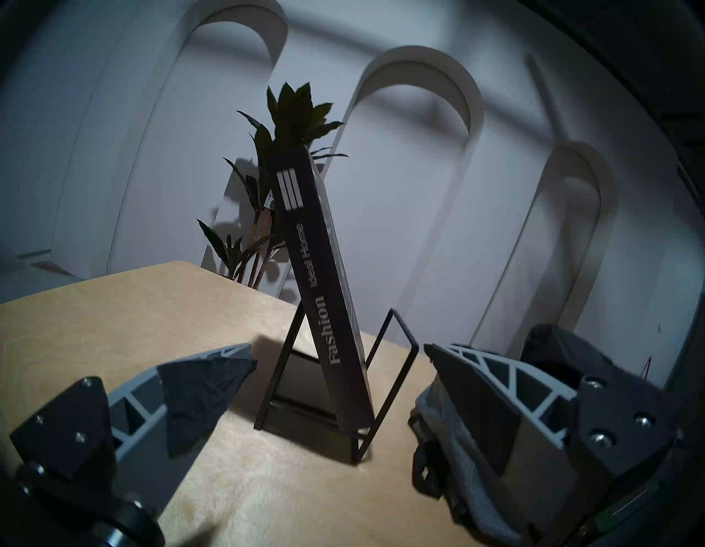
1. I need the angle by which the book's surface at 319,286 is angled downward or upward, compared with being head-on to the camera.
12° downward
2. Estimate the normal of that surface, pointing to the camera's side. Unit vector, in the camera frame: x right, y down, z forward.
[0.02, 0.16, -0.99]
